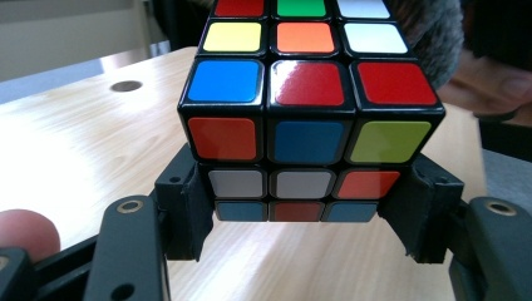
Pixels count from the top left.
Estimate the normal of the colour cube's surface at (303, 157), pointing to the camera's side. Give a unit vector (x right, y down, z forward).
[-0.03, 0.76, -0.65]
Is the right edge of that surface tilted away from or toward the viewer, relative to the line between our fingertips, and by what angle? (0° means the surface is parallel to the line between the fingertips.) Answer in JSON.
{"direction": "toward", "degrees": 1}
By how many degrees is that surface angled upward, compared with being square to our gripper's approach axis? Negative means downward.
-31
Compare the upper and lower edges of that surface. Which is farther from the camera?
Lower
